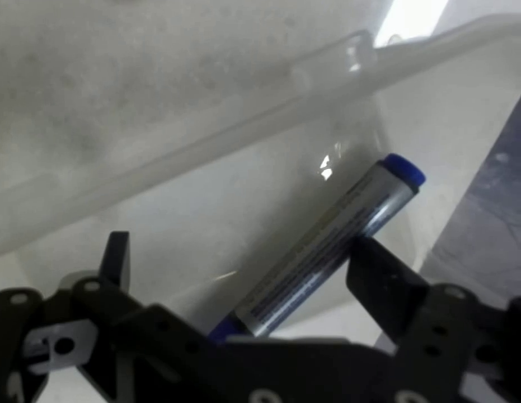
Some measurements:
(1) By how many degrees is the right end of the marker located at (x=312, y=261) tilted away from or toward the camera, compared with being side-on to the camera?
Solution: 15 degrees toward
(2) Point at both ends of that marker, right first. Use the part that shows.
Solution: (x=412, y=163) and (x=220, y=350)
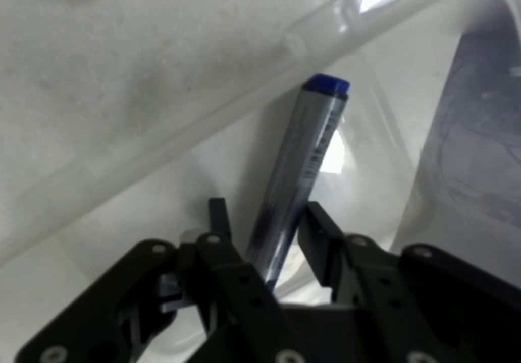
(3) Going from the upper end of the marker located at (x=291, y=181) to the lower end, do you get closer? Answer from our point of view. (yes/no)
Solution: no
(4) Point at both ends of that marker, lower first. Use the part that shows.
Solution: (x=254, y=282) and (x=330, y=75)
